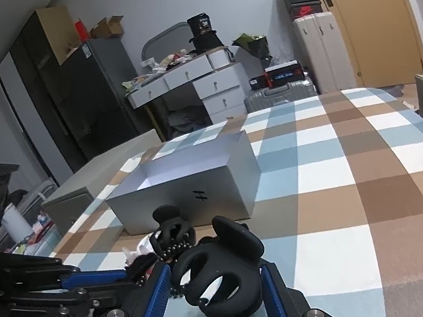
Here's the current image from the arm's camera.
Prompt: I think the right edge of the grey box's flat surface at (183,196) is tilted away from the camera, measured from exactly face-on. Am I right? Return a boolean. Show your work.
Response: Normal (right, down, forward): (-0.28, 0.44, -0.85)
Result: False

